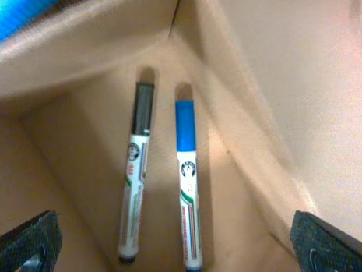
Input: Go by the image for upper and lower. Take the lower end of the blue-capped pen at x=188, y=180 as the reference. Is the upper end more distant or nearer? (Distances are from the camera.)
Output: Nearer
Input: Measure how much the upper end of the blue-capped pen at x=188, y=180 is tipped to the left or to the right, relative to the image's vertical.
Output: 3° left
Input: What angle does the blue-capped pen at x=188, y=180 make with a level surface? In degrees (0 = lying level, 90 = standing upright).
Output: 2°
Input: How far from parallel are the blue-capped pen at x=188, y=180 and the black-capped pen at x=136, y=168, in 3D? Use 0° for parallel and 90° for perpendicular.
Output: 10°
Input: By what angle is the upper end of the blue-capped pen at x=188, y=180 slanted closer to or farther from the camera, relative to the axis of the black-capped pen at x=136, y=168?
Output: 1° closer
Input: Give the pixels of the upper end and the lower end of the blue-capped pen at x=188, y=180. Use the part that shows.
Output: x=183, y=99 and x=193, y=271
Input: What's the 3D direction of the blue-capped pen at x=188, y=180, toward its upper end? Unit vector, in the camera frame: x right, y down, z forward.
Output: x=-0.06, y=-1.00, z=-0.07
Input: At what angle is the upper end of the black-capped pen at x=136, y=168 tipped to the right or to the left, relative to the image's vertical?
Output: 7° right
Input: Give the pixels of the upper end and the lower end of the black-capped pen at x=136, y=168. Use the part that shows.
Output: x=146, y=82 and x=125, y=263
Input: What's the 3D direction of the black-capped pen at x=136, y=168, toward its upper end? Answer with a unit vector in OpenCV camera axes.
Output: x=0.12, y=-0.99, z=-0.06
